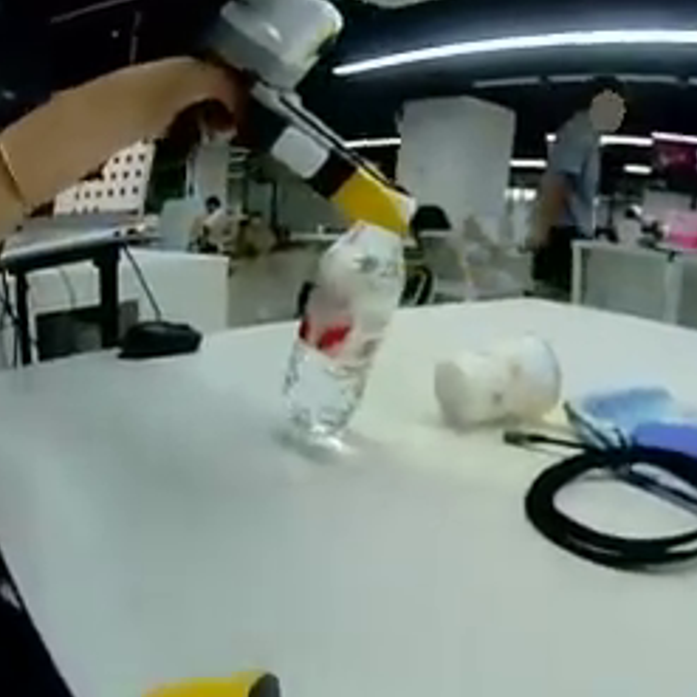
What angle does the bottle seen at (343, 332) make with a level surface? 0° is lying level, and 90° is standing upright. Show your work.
Ends: lower (306, 439); upper (384, 226)
Axis, upper to lower (right, down, forward): x=-0.32, y=0.89, z=0.31
Up: x=0.03, y=-0.98, z=-0.21
Result: 71°.
